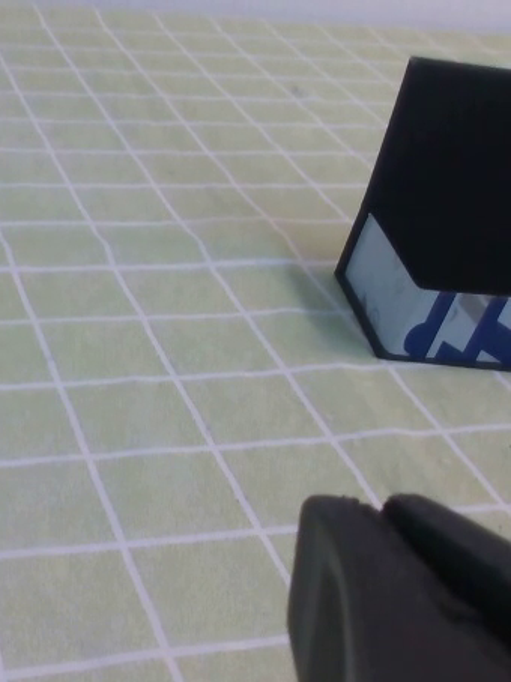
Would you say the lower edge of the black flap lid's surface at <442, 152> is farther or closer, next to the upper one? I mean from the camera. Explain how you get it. Normal (right, down, forward): (0.10, 0.32, -0.94)
Result: farther
